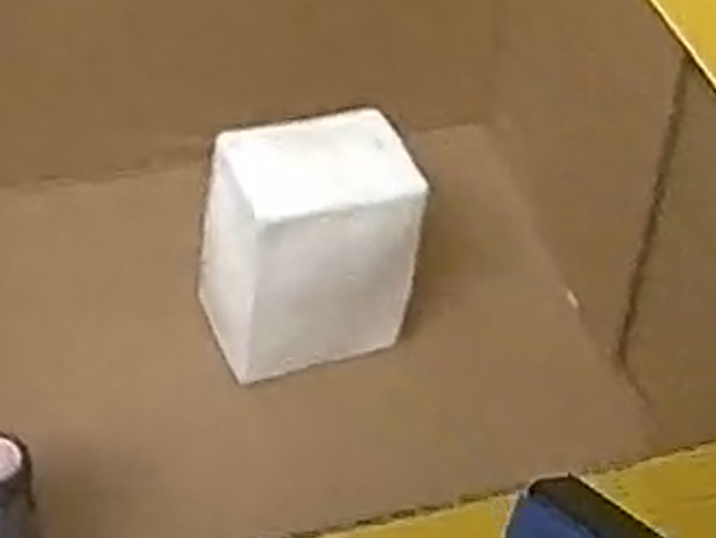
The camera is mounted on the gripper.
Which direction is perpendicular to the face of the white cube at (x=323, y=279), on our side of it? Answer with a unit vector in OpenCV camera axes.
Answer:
[0.37, 0.67, -0.65]
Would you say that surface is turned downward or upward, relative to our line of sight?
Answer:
downward
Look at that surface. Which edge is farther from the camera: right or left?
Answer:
the right edge
